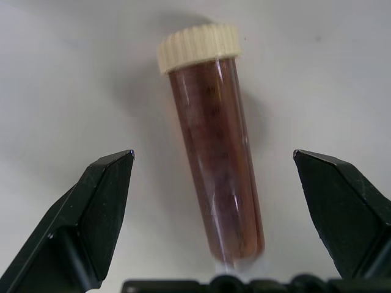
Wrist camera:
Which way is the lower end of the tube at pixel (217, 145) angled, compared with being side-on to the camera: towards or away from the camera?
Away from the camera

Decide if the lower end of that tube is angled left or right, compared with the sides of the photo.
Right

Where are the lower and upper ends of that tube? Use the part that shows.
(243, 265) and (190, 27)

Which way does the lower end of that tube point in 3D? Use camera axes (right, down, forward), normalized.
[0.23, 0.95, 0.19]

